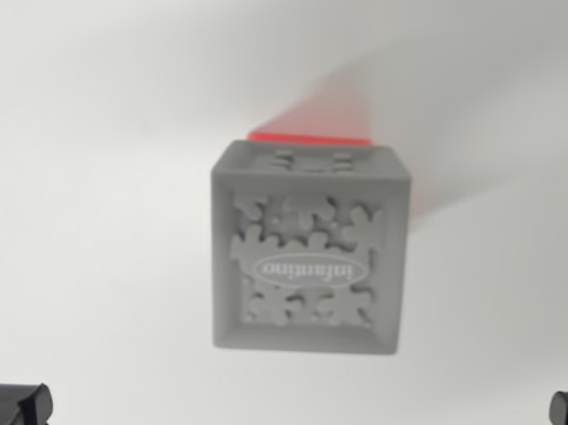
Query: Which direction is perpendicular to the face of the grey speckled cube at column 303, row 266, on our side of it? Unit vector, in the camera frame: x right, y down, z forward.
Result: [-0.06, 0.25, -0.97]
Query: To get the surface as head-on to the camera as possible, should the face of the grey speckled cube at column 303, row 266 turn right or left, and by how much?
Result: turn it 2° right
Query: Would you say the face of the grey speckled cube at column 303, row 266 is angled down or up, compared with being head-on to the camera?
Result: down
